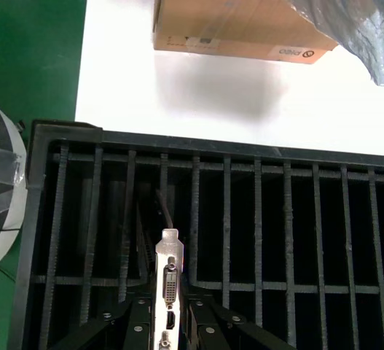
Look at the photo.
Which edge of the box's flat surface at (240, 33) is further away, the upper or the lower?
the lower edge

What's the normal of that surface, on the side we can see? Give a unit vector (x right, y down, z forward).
(-0.01, 0.99, -0.17)

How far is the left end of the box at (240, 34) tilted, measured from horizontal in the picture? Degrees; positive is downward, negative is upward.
-4

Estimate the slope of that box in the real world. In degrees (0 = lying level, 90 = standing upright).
2 deg

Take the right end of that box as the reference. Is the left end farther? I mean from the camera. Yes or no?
no

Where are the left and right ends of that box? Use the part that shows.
(153, 28) and (337, 41)

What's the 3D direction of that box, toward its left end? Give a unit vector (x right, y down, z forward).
(-0.98, -0.04, -0.19)

